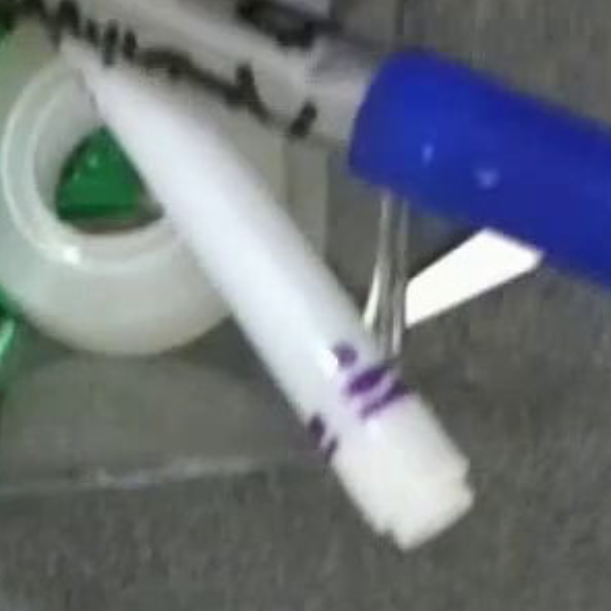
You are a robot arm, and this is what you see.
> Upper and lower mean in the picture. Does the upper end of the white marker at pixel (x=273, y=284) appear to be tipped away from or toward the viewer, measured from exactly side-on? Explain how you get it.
Ends: upper (x=89, y=22); lower (x=444, y=529)
Axis, lower to upper (right, down, forward): (-0.57, -0.78, 0.26)
Result: Away from the viewer.
